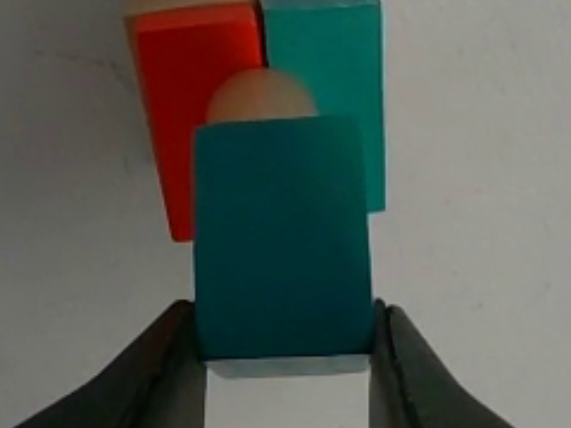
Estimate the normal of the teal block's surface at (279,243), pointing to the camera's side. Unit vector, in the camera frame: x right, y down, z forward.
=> (-0.05, -0.15, -0.99)
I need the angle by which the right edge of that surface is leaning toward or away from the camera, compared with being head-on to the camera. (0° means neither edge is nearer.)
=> Toward by 3°.
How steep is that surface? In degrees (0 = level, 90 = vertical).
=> 38°.
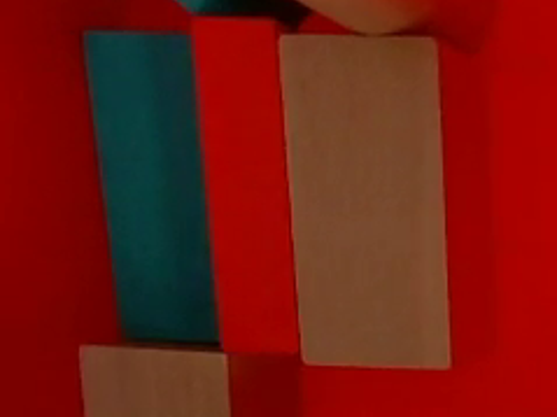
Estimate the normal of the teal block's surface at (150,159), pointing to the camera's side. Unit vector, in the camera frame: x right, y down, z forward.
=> (-0.42, -0.15, -0.90)
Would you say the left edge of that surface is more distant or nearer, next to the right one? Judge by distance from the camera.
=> More distant.
